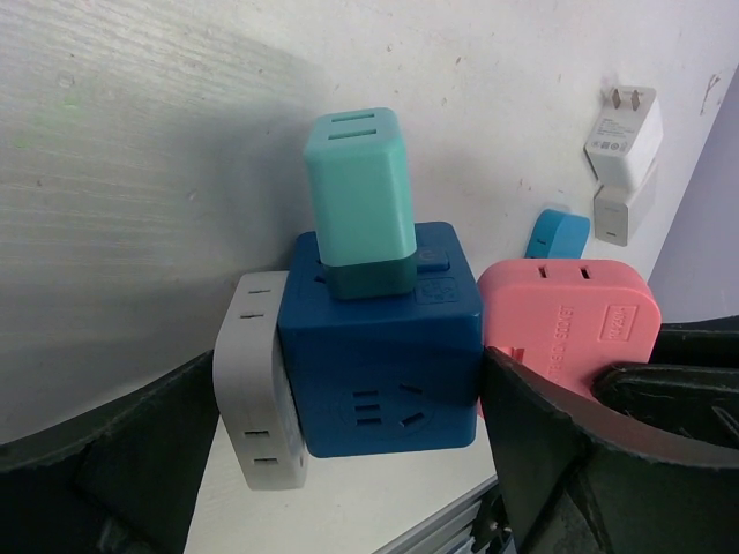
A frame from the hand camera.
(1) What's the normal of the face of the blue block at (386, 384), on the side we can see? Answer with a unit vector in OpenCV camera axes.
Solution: (0.03, 0.51, -0.86)
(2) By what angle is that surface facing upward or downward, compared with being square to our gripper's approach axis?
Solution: 17° upward
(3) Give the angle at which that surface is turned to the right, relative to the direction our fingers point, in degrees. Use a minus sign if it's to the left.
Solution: 2
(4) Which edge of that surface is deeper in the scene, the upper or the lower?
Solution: the lower edge
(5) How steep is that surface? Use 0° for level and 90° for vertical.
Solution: 41°
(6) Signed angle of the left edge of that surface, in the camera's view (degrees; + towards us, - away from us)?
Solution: 5
